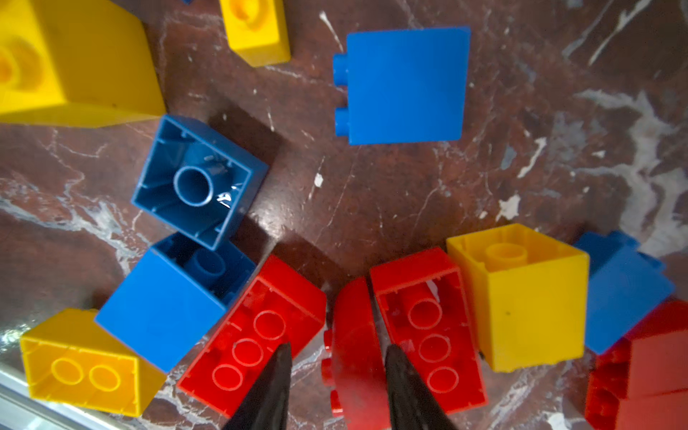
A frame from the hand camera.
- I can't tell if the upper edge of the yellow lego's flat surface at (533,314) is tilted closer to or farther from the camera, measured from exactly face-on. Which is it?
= Closer
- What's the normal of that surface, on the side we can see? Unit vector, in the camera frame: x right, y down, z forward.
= (0.02, 0.26, -0.97)
